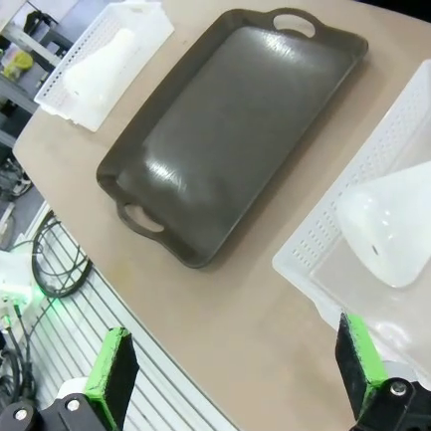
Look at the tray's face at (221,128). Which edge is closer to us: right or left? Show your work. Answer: Normal (right, down, forward): (-0.46, -0.34, -0.82)
Result: right
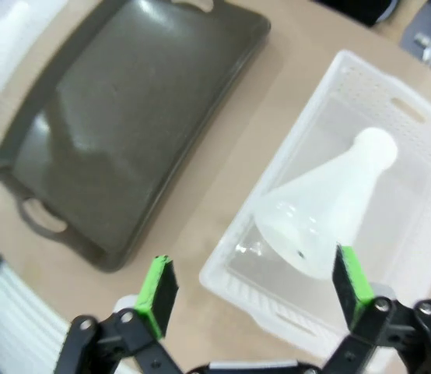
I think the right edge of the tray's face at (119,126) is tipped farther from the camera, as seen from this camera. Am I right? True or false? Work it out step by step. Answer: Normal (right, down, forward): (-0.09, -0.15, -0.98)
Result: false
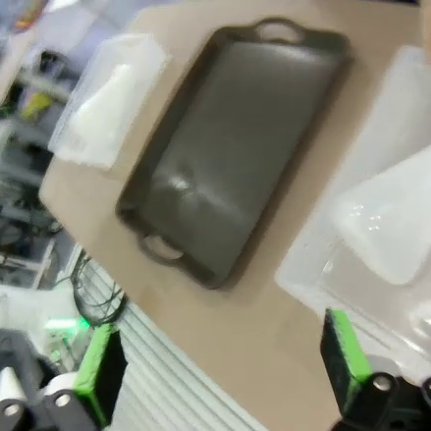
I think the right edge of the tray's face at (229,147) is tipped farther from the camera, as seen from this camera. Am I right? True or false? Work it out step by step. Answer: Normal (right, down, forward): (-0.60, -0.26, -0.76)
Result: false
